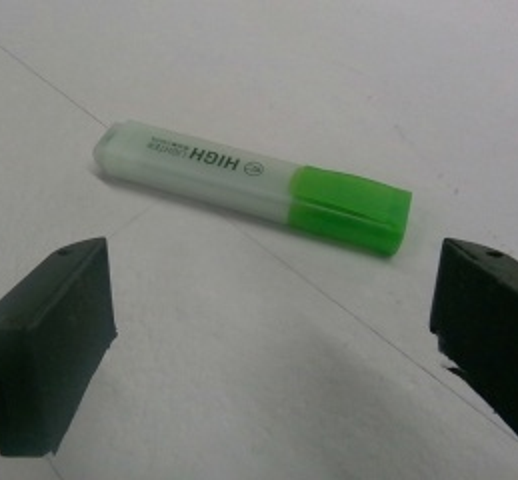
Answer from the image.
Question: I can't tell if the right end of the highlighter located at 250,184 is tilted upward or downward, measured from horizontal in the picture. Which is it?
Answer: down

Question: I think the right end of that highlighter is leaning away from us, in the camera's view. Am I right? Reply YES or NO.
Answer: NO

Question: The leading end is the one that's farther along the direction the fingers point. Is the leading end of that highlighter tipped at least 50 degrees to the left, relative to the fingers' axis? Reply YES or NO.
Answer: YES

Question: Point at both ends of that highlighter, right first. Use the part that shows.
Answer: 405,229 and 96,139

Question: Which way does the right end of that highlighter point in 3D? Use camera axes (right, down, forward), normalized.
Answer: x=0.94, y=0.30, z=-0.17

